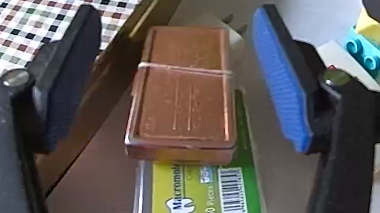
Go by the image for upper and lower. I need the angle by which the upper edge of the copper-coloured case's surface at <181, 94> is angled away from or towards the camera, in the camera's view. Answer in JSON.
{"direction": "away", "degrees": 36}
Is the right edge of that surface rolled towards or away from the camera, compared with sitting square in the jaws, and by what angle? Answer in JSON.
{"direction": "towards", "degrees": 2}
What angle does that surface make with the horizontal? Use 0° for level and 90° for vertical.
5 degrees
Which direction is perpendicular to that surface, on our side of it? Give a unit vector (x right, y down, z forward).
x=0.01, y=-0.55, z=-0.83
